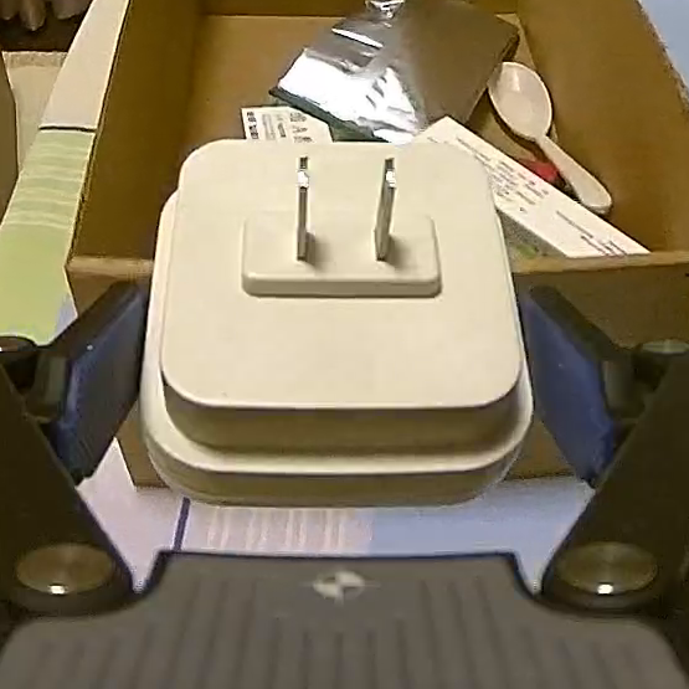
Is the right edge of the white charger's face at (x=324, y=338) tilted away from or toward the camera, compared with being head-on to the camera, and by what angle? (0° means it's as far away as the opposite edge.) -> 0°.
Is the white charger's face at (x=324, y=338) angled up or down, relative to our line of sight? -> Up.
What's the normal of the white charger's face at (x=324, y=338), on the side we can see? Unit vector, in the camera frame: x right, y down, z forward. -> x=0.02, y=-0.59, z=-0.81
